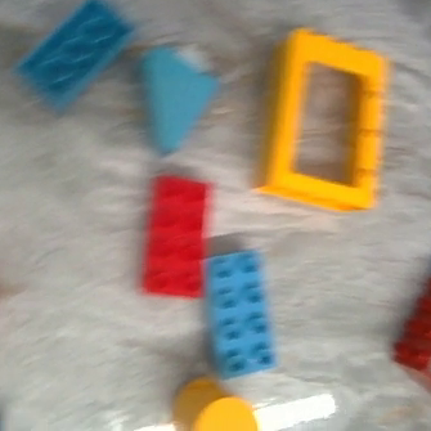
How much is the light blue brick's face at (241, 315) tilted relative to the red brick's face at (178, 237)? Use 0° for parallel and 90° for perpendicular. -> 1 degree.
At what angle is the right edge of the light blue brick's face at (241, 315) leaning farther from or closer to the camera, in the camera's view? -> Farther from the camera by 21 degrees.
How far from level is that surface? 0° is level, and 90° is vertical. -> 1 degree.
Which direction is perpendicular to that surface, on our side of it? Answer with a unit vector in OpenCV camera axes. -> x=0.31, y=-0.04, z=-0.95
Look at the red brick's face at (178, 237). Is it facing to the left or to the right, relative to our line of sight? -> To the right.
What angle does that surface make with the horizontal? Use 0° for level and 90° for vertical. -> 1 degree.
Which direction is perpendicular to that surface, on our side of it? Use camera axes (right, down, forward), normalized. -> x=0.31, y=-0.01, z=-0.95
